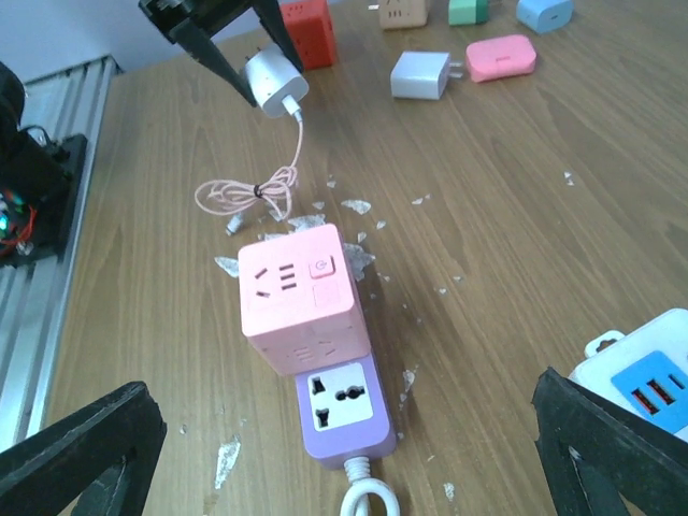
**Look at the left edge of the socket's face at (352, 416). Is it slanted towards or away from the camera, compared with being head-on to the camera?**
away

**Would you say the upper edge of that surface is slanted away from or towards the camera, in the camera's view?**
away

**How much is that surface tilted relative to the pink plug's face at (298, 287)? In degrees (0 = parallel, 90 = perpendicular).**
2°

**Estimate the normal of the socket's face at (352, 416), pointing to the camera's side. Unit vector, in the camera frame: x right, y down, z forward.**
(-0.19, -0.59, -0.78)

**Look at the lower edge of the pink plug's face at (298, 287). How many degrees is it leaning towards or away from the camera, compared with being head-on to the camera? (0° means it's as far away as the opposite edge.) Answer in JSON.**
{"direction": "towards", "degrees": 32}

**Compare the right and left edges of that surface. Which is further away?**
left

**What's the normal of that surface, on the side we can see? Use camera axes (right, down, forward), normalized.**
(-0.19, -0.57, -0.80)

